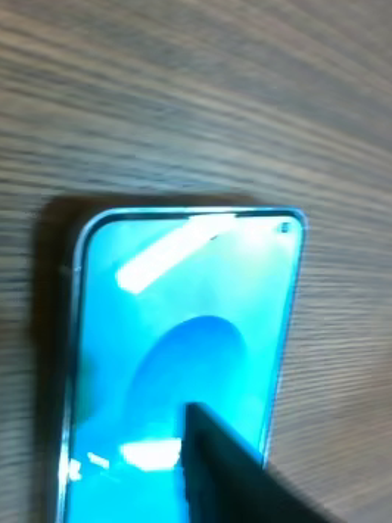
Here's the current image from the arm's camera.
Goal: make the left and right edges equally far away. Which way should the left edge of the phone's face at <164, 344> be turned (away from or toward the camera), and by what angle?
Turn it away from the camera by 42°.
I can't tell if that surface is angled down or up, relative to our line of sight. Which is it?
Down.
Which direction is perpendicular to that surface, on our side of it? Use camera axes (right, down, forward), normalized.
(0.67, 0.22, -0.71)
